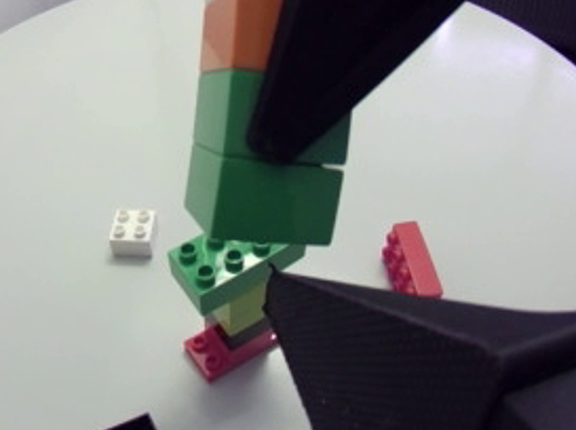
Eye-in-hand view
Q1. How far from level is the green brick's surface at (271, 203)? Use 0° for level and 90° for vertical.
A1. 59°

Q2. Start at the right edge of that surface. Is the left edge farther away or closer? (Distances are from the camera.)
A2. Closer

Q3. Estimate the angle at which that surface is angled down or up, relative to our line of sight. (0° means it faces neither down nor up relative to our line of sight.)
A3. 14° down

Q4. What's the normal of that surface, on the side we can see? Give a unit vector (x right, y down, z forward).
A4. x=0.38, y=0.25, z=-0.89

